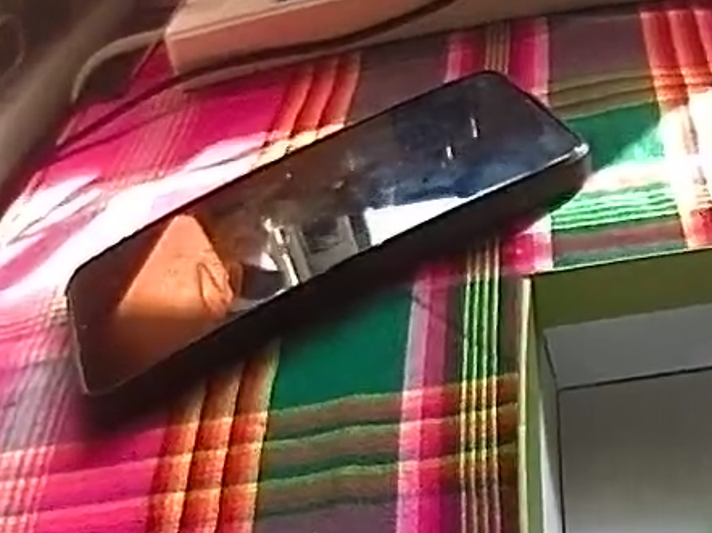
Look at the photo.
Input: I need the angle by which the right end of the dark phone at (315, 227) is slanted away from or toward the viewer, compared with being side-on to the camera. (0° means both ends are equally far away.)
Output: 6° away
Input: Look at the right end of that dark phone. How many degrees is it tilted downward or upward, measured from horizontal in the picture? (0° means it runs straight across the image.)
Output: 27° up
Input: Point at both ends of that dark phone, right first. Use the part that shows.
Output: (574, 110) and (69, 364)
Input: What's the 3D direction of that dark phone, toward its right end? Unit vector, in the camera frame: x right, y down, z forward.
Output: [0.90, -0.43, 0.12]
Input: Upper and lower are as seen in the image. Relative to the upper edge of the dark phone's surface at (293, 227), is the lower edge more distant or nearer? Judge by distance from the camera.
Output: nearer
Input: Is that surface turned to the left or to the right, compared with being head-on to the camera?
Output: left
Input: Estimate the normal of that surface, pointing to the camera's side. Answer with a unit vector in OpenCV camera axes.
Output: [-0.29, -0.76, -0.58]
